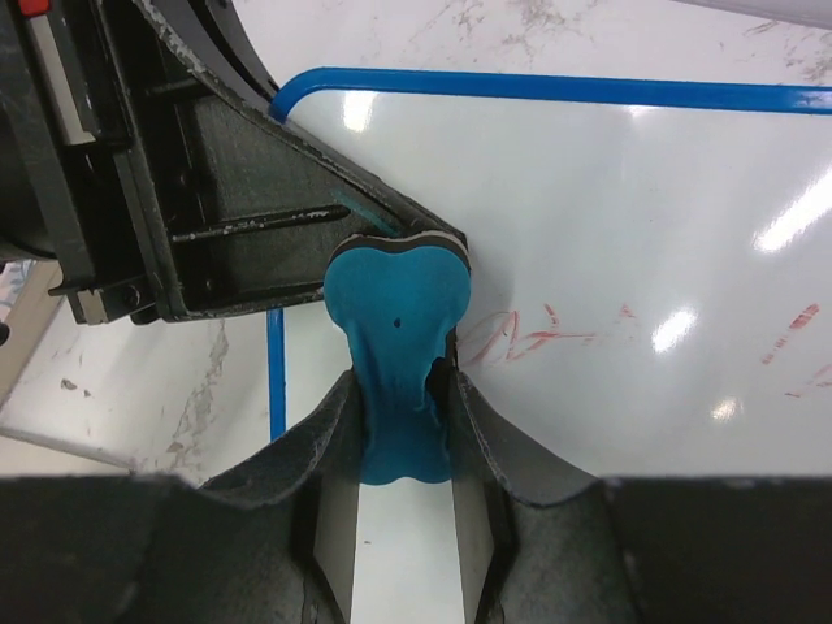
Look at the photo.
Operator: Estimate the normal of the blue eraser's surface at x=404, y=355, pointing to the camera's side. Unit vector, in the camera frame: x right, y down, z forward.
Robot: x=0.06, y=0.19, z=-0.98
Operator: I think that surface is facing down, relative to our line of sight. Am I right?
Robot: yes
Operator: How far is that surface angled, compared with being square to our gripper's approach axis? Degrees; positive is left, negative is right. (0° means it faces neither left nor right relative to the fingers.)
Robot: -4
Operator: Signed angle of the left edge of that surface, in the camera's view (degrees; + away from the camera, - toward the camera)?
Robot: -2
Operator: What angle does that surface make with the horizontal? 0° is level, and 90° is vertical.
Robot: 33°
